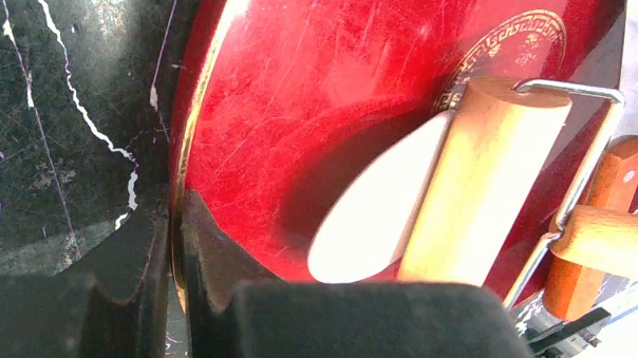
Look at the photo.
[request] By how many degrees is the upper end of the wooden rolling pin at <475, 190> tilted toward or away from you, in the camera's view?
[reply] Toward by 27°
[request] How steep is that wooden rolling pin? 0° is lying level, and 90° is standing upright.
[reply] 5°
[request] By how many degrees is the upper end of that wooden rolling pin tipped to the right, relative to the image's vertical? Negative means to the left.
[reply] 22
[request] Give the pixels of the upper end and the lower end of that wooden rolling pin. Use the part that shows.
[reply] <520, 80> and <432, 295>
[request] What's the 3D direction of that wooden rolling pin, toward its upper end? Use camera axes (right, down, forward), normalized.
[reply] (0.19, -0.85, -0.49)
